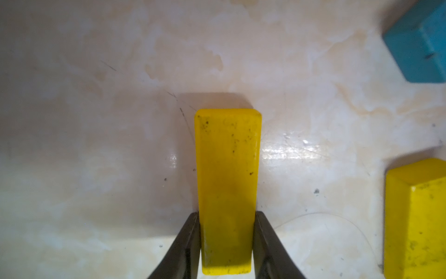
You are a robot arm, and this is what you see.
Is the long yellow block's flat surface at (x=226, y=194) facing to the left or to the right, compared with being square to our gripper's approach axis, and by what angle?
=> 3° right
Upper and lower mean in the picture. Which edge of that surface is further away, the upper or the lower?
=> lower
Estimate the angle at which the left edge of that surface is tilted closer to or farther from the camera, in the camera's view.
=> 4° closer
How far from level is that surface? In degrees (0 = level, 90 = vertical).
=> 1°
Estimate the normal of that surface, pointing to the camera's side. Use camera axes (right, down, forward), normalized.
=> (0.04, 0.31, -0.95)
